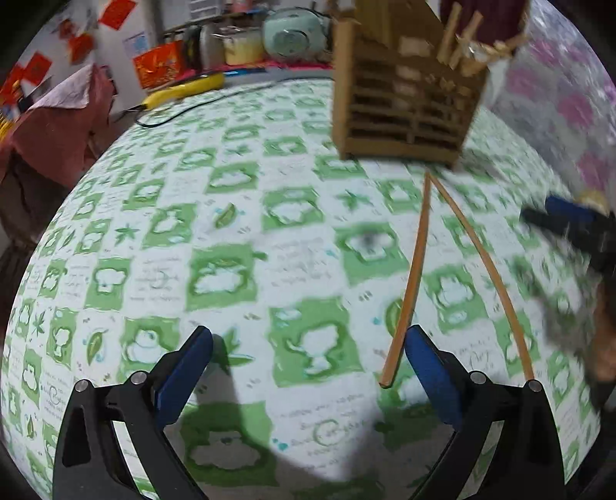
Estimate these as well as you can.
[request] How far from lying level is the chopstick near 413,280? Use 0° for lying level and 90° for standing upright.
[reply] 0°
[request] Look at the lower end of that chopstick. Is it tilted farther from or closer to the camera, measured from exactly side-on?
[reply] closer
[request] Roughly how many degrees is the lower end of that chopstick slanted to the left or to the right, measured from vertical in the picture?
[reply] 12° left
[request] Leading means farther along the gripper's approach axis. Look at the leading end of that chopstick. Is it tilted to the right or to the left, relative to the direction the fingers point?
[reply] right
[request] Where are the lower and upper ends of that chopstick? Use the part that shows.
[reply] 383,388 and 428,170
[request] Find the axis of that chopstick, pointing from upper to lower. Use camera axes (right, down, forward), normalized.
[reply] x=-0.42, y=0.71, z=-0.57
